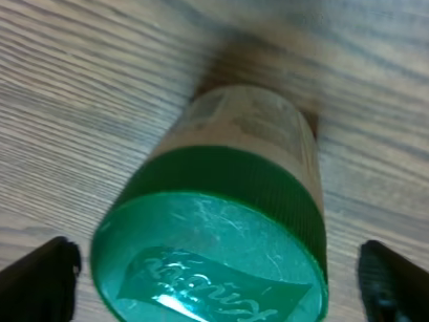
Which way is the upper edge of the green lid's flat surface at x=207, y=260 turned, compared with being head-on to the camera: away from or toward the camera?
toward
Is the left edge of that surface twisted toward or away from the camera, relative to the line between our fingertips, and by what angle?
6 degrees away
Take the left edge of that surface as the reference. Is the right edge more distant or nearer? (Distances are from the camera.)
nearer
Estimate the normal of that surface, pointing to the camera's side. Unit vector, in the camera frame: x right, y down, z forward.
x=-0.14, y=0.37, z=-0.92
